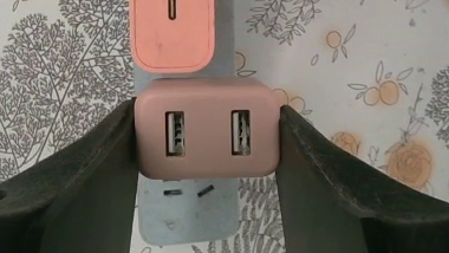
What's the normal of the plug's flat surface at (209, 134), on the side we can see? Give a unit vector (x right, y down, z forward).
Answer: [0.11, 0.14, -0.98]
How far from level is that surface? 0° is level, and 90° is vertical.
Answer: 5 degrees
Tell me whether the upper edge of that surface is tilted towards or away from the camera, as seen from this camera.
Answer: towards
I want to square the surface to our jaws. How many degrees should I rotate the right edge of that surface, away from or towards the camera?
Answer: turn it towards the camera by 5 degrees
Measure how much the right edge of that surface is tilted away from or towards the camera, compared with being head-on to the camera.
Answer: away by 5 degrees
